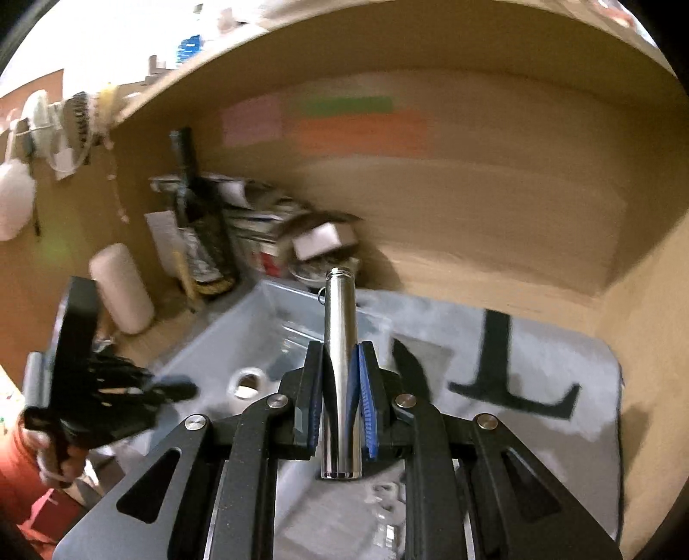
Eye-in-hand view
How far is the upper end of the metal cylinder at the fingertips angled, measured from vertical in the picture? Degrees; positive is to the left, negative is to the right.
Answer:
0
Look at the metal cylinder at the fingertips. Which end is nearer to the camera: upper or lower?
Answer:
Lower
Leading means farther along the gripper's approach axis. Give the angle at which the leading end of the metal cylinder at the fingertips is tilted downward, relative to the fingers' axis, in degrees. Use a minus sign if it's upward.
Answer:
-42
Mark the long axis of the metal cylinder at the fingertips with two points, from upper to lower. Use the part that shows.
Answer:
(340,268) and (341,478)
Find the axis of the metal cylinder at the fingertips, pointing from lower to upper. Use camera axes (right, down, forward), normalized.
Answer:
(-0.01, -0.82, 0.57)
